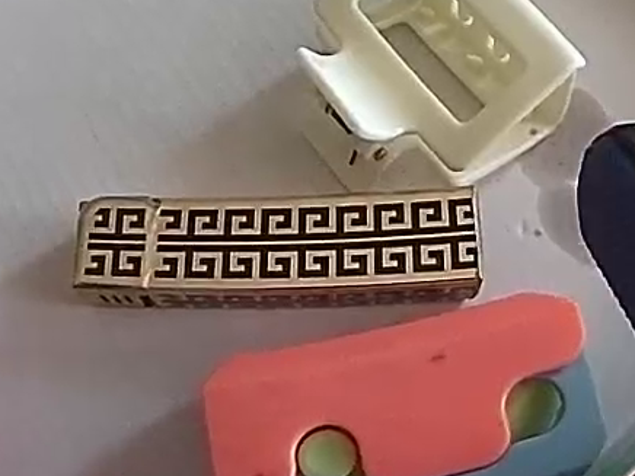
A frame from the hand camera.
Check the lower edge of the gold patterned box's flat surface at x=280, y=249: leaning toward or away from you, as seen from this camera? Toward me.
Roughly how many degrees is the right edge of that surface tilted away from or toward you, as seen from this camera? Toward me by 6 deg.
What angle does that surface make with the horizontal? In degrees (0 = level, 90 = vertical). 4 deg.
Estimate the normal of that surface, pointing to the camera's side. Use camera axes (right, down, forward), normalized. [-0.06, -0.27, -0.96]
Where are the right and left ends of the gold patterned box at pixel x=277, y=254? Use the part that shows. x=480, y=245 and x=74, y=250
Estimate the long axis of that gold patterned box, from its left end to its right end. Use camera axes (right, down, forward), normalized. [1.00, -0.02, -0.06]
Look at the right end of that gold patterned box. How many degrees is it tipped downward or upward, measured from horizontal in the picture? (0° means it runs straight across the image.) Upward by 1 deg.
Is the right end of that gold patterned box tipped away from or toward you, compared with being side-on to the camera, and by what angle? Toward me by 6 deg.
